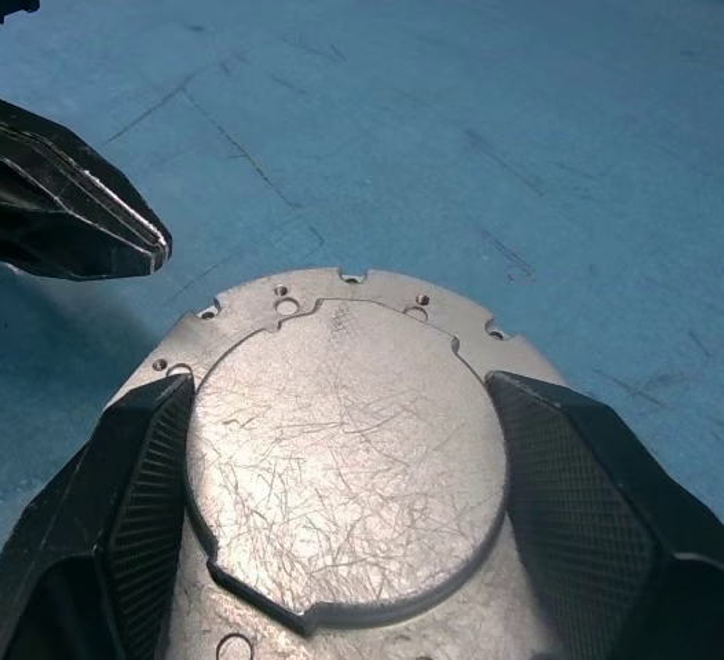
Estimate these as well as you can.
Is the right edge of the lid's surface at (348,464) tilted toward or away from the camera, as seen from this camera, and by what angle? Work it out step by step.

Normal (right, down, forward): (0.11, -0.63, -0.77)
Result: 6 deg away

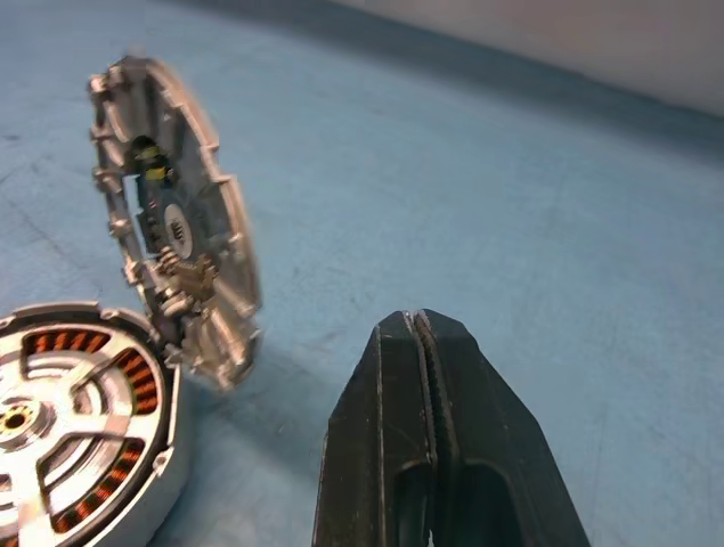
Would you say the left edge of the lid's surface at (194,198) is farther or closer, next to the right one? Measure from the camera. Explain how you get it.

Normal (right, down, forward): (-0.68, 0.33, -0.65)
Result: farther

